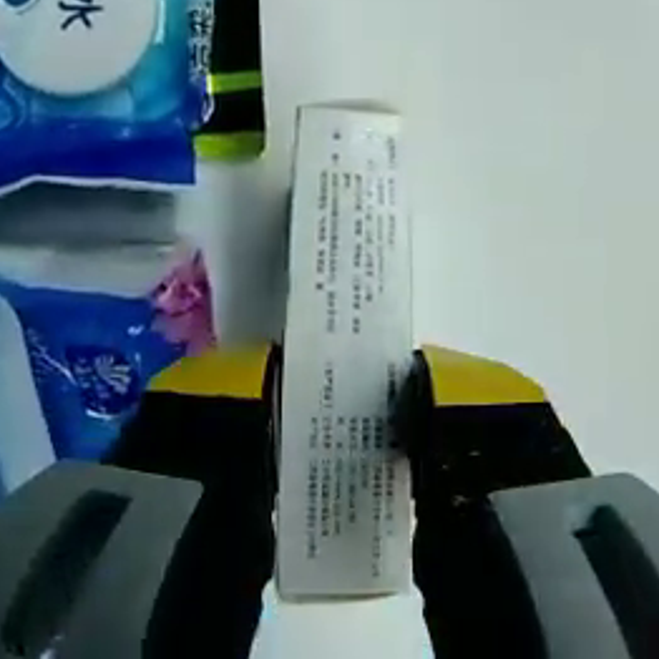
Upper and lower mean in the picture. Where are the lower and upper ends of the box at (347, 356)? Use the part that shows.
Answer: (344, 599) and (350, 106)
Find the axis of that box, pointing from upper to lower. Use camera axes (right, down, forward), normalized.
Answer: [-0.03, 0.96, -0.29]
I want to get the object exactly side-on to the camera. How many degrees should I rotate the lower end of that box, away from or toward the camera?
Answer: turn it away from the camera by 17°
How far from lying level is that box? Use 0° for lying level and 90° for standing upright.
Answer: 22°
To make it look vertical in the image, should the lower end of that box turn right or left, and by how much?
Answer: turn it right by 1°
